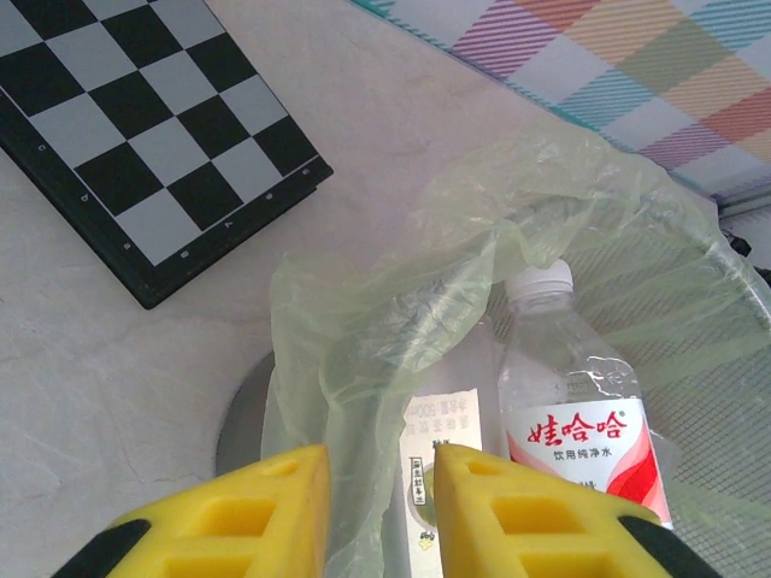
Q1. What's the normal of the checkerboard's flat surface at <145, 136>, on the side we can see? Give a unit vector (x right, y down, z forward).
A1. [0.49, -0.17, -0.86]

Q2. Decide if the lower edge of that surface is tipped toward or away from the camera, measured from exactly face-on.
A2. toward

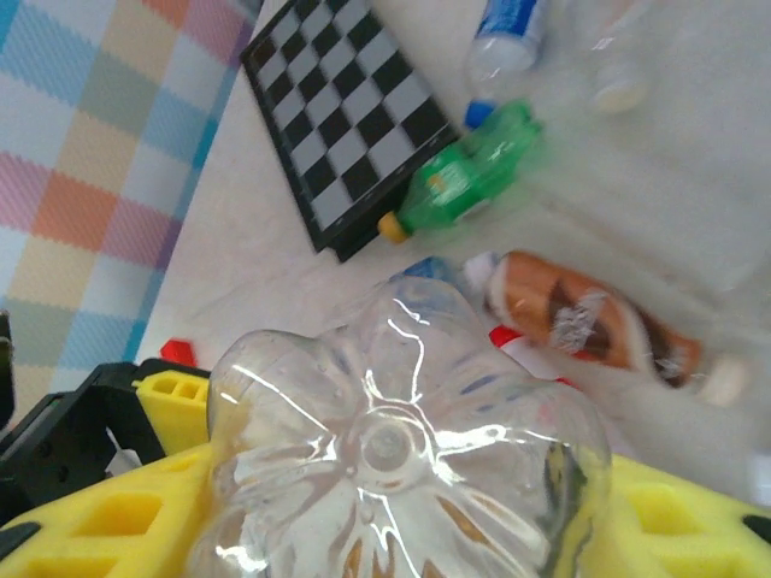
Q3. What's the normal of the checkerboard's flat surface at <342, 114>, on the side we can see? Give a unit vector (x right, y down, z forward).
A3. [-0.54, -0.23, -0.81]

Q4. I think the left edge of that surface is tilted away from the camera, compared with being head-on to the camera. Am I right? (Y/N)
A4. Y

